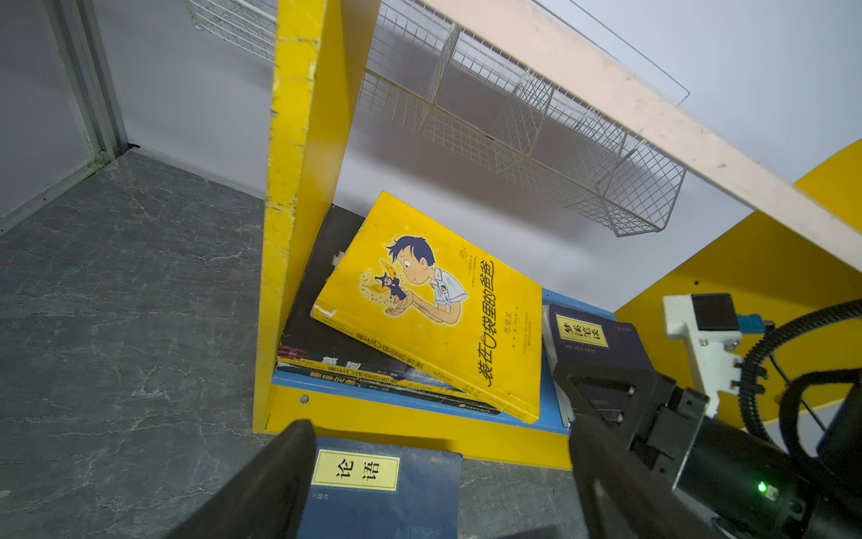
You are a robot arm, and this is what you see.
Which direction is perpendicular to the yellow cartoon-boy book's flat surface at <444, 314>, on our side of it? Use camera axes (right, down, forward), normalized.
(0.44, -0.52, -0.73)

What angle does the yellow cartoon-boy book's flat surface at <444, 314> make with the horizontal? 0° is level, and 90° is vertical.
7 degrees

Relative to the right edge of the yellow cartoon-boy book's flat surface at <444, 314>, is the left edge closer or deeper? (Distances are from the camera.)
closer

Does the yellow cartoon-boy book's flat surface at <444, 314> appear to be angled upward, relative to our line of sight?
yes

